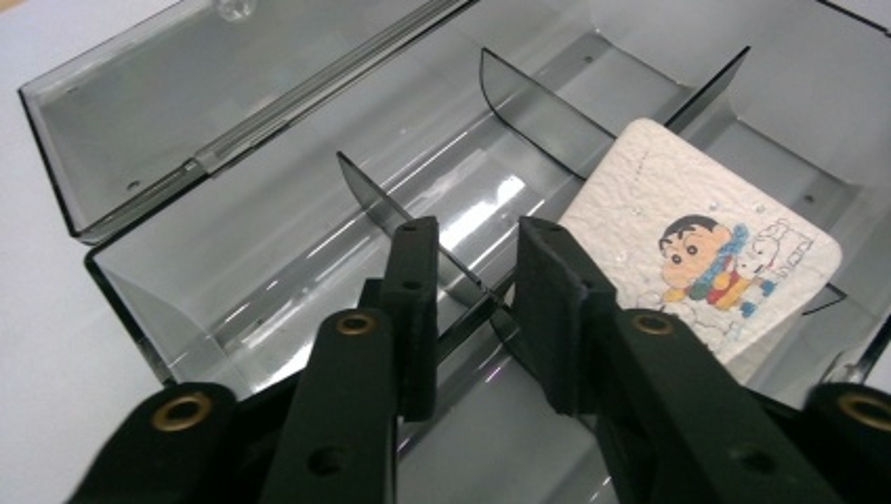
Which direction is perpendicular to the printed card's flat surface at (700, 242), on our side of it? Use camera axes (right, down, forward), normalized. (-0.10, 0.01, -0.99)
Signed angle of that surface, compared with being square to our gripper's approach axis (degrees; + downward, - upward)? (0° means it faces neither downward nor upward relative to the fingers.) -17
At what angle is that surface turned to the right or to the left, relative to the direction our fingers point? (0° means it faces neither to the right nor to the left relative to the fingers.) 6° left
